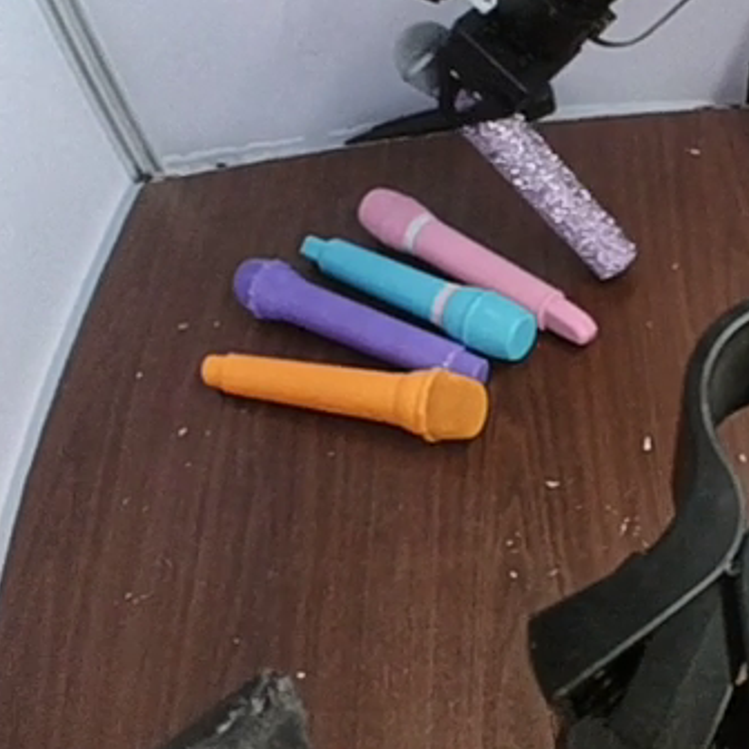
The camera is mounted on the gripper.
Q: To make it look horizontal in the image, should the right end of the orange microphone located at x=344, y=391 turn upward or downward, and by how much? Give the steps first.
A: Ends: right x=487, y=411; left x=201, y=368
Result: Turn it 9 deg up
